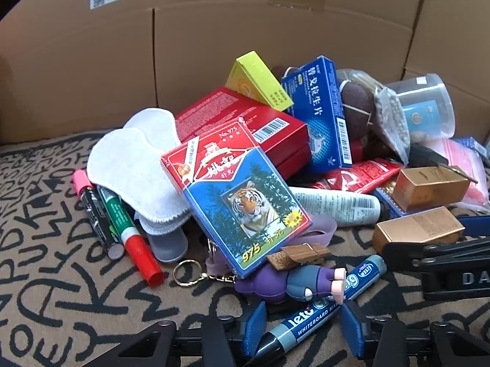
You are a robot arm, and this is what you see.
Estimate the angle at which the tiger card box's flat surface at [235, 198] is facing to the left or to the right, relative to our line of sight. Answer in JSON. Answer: {"direction": "right", "degrees": 11}
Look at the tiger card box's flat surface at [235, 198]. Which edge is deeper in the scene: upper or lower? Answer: Upper.
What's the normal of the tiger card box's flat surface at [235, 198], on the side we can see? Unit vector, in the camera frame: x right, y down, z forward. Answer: [0.21, -0.39, -0.90]
